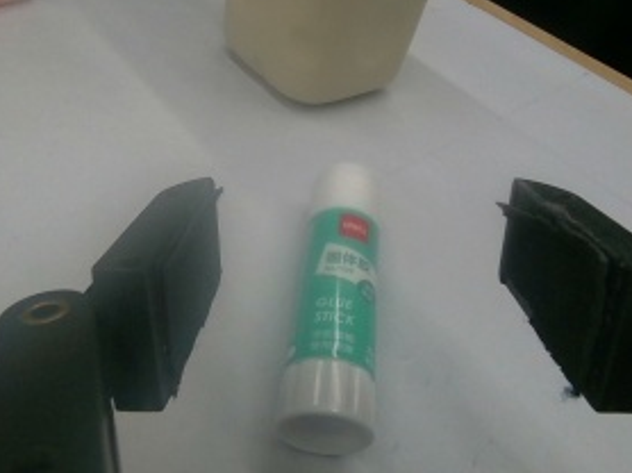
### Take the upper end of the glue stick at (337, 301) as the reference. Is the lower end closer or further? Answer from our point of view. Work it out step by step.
Ends: lower (325, 454); upper (348, 164)
Axis, upper to lower (right, down, forward): x=-0.10, y=0.77, z=-0.64
Result: closer

